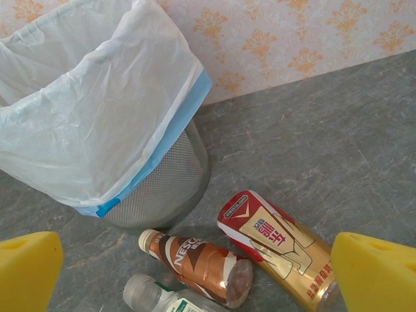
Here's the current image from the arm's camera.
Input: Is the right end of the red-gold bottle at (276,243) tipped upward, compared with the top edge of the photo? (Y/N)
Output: N
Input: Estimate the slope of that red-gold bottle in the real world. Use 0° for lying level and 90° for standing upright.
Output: 1 degree
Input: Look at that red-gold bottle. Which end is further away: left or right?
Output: the left end
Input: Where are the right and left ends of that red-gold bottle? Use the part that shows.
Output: (336,291) and (226,203)
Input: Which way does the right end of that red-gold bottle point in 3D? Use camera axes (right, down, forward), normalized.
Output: [0.65, 0.44, -0.62]
